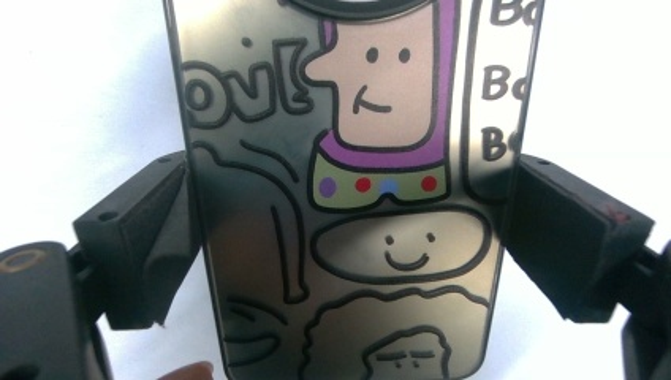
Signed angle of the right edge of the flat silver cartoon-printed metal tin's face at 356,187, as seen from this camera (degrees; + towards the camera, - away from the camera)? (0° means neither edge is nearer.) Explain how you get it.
Normal (right, down, forward): (0.07, 0.30, -0.95)
Result: -8
